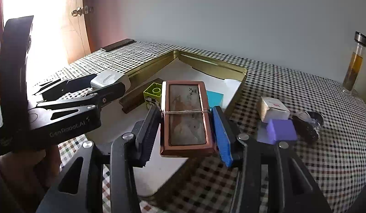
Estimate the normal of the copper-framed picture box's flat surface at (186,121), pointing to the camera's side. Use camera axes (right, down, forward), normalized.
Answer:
(0.00, -0.49, -0.87)
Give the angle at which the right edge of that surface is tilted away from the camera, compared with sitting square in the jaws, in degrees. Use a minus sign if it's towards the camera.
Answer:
1
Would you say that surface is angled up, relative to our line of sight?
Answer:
Yes
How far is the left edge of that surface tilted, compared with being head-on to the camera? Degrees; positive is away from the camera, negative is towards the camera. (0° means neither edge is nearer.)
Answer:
-1
